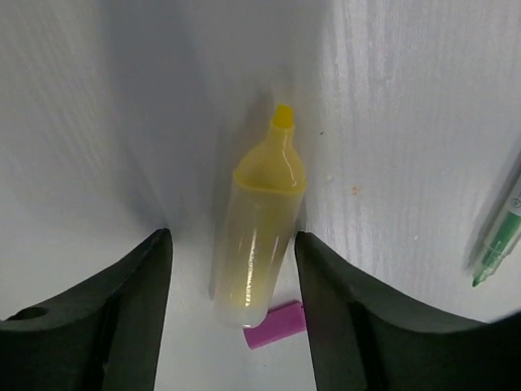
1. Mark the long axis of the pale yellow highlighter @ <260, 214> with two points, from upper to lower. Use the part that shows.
<285, 105> and <234, 325>
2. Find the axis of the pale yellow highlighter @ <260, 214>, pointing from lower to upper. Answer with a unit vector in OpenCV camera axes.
(0.18, -0.81, -0.56)
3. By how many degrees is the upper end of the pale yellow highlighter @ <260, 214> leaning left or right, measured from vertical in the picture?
right by 13 degrees
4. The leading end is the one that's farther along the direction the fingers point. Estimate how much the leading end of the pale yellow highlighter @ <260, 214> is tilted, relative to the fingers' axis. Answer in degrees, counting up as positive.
75
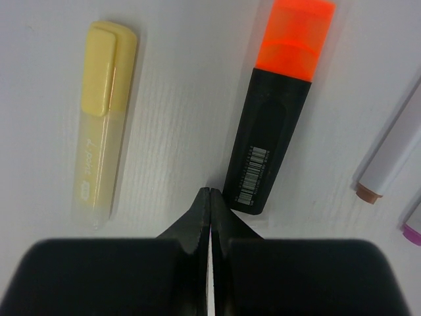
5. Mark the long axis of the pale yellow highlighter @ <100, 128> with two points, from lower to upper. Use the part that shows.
<90, 228> and <112, 22>
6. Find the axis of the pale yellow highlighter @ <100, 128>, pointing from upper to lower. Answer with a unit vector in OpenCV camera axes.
(-0.25, 0.91, 0.33)
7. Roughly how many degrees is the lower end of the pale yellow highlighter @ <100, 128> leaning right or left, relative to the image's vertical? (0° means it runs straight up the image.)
left by 6 degrees
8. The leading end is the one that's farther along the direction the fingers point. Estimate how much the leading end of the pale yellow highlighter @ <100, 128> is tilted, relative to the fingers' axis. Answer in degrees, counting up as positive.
61
